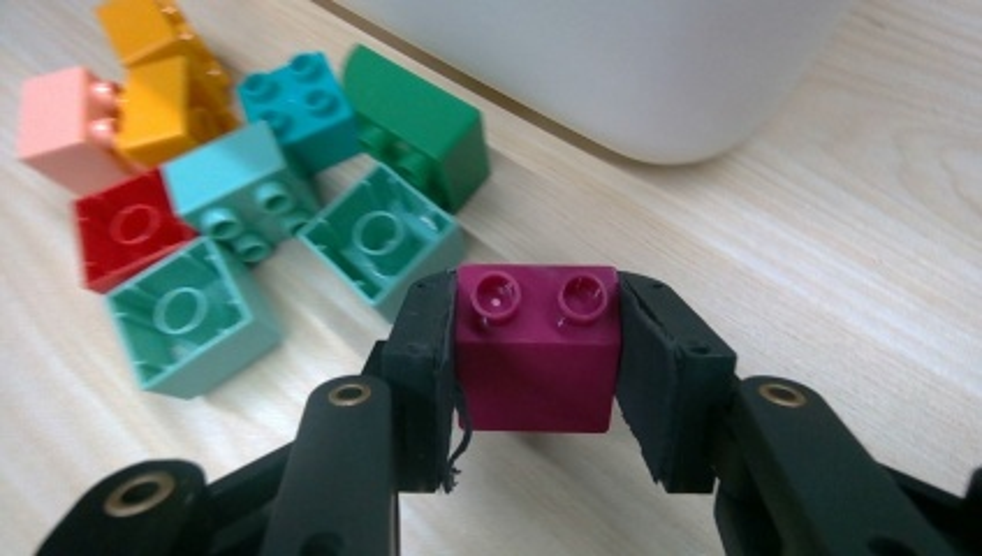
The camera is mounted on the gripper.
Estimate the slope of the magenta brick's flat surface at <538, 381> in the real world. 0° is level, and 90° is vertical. 52°
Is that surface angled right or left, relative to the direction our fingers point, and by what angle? Left by 3°
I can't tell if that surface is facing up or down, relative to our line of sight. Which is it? Down
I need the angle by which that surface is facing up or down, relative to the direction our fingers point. Down by 12°
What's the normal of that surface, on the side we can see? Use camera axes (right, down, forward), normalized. [-0.05, 0.50, -0.86]
